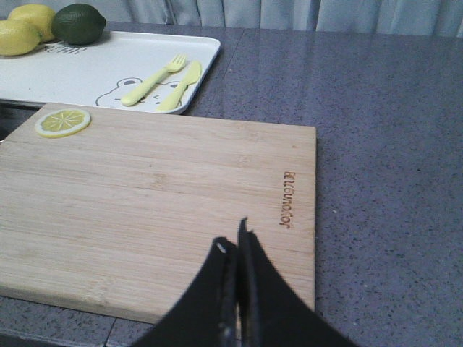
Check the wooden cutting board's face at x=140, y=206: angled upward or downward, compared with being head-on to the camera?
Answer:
Up.
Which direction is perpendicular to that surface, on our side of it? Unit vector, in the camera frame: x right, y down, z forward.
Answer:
[-0.01, -0.76, -0.65]
